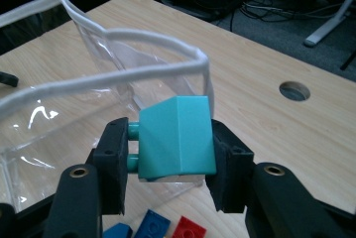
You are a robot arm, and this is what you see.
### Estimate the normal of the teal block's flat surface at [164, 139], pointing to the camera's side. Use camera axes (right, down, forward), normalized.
[-0.51, -0.26, -0.82]

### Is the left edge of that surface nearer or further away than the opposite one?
Further away

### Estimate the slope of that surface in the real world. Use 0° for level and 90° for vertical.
37 deg

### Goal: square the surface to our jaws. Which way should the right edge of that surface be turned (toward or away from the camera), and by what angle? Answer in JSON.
{"turn": "away", "degrees": 39}

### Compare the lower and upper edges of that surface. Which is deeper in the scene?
Upper

